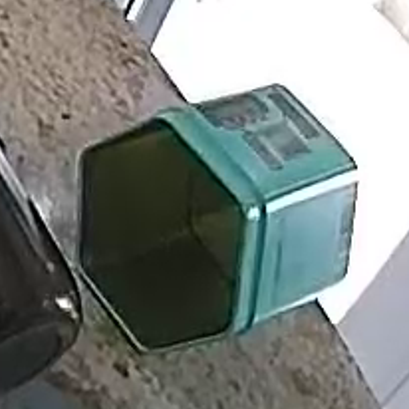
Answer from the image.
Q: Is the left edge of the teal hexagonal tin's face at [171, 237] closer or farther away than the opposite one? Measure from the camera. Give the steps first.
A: Normal (right, down, forward): x=-0.64, y=0.23, z=-0.73
Result: Farther away.
